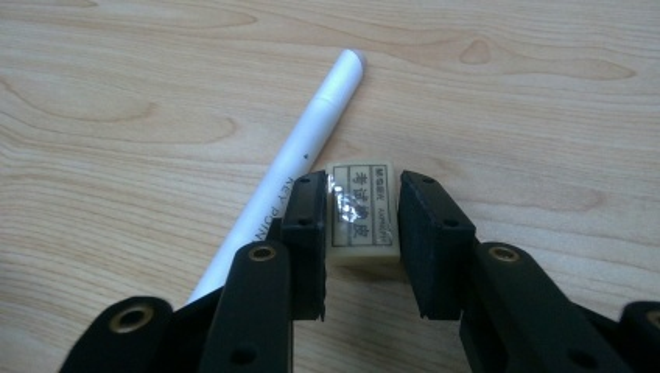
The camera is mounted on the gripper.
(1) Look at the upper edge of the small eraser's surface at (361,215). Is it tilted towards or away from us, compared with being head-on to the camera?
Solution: away
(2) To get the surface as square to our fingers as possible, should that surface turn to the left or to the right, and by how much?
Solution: turn it 4° right
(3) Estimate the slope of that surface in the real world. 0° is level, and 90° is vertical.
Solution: 4°
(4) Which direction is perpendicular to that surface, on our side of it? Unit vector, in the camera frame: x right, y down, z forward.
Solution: [-0.05, -0.42, -0.91]
